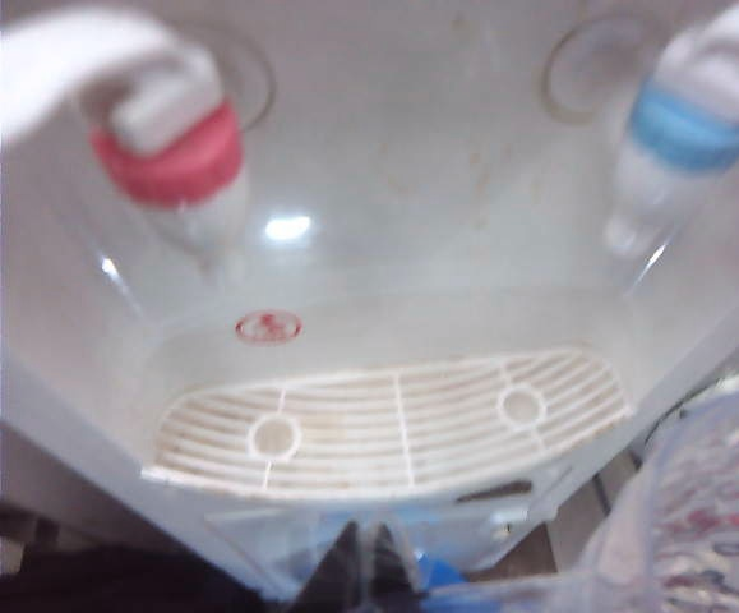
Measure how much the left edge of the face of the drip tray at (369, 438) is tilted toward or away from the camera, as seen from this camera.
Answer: 0 deg
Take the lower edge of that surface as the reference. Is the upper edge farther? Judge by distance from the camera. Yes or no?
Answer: Yes
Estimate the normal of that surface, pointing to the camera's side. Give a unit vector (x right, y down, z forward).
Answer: (0.00, -0.48, -0.88)
